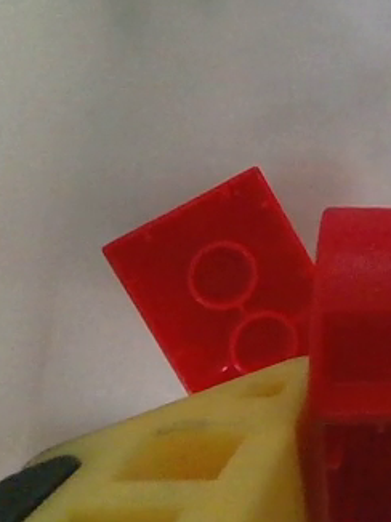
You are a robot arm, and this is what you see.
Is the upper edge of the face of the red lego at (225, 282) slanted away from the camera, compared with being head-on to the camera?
Nope.
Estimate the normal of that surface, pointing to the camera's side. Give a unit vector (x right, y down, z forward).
(0.02, 0.13, -0.99)
